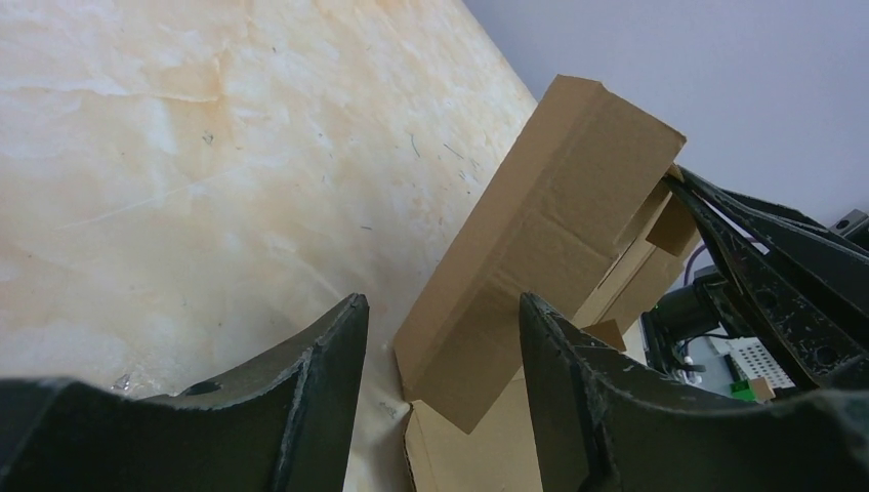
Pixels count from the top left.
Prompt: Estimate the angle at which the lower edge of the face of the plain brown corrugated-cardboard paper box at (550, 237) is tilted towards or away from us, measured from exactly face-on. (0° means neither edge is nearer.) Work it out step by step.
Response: Normal (right, down, forward): x=-0.06, y=0.28, z=-0.96
Result: Away by 15 degrees.

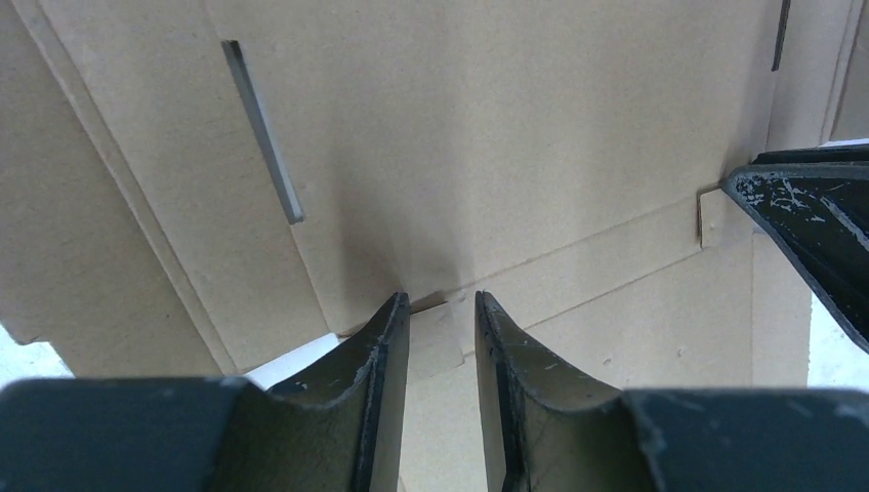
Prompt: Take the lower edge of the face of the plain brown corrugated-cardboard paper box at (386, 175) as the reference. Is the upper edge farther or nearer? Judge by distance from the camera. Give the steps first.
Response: Normal (right, down, forward): x=0.34, y=0.33, z=-0.88
Result: Nearer.

